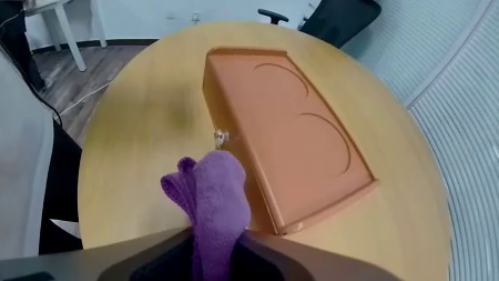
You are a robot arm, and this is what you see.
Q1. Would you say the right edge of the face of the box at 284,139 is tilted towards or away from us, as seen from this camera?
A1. away

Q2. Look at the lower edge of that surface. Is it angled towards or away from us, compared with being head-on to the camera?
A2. towards

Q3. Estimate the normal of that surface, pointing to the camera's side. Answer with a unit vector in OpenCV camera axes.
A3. (0.28, -0.52, -0.80)

